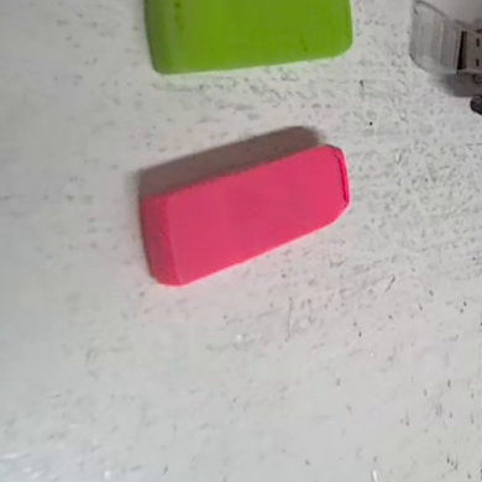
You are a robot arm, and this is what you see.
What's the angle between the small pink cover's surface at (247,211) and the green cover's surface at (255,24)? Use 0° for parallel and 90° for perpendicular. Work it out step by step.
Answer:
Normal (right, down, forward): [0.67, 0.03, -0.74]
Other normal: [0.66, 0.09, -0.74]
Result: 3 degrees.
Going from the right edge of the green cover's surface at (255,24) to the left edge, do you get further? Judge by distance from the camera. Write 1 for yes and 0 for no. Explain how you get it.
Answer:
Normal (right, down, forward): [0.66, 0.09, -0.74]
Result: 0
